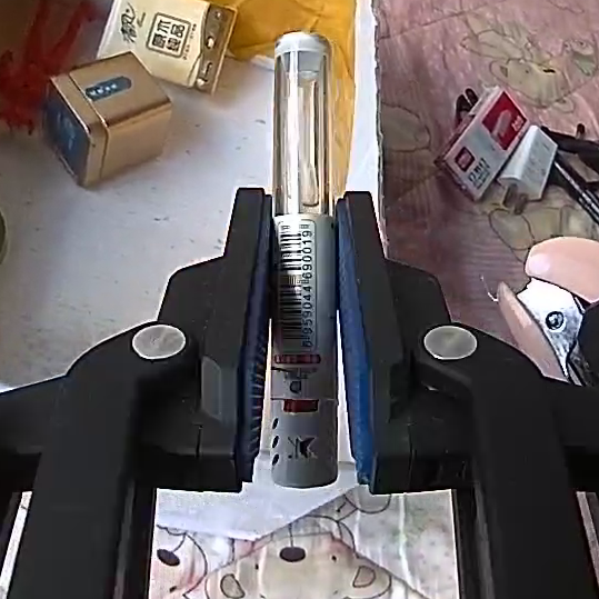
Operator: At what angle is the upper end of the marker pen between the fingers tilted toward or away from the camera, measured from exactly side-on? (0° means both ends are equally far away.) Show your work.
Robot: Ends: upper (305, 32); lower (302, 487)
Axis, lower to upper (right, down, forward): x=0.01, y=-1.00, z=0.03
Result: Away from the camera by 5°
